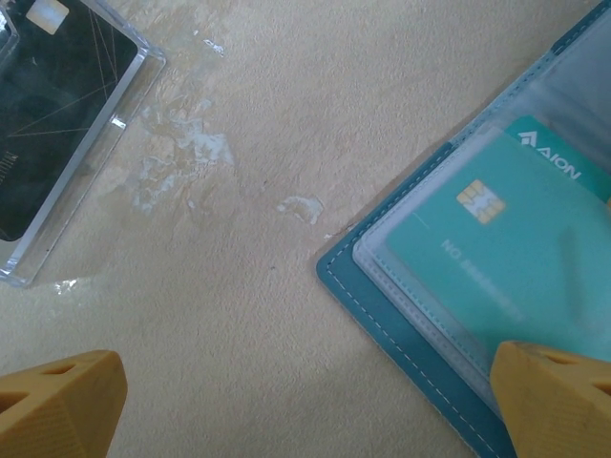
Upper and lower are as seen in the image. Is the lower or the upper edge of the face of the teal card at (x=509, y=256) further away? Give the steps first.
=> Normal (right, down, forward): [-0.17, -0.23, -0.96]
Result: The upper edge
